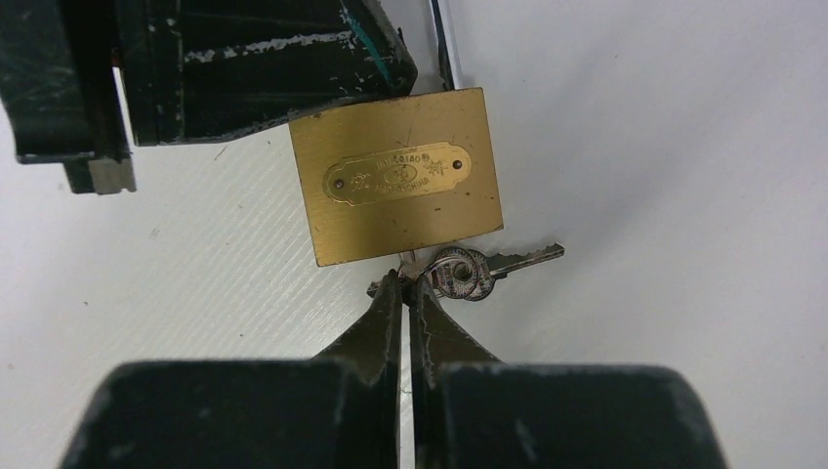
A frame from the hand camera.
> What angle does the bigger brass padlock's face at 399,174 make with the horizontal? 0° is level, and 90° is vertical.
10 deg
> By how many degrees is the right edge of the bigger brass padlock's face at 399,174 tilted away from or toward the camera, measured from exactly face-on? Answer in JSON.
{"direction": "away", "degrees": 4}
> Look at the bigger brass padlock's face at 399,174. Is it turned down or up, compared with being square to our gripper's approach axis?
up
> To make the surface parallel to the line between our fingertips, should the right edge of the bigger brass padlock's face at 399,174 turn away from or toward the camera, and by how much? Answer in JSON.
{"turn": "toward", "degrees": 5}
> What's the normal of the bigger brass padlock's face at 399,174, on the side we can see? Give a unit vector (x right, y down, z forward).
(0.10, 0.13, -0.99)
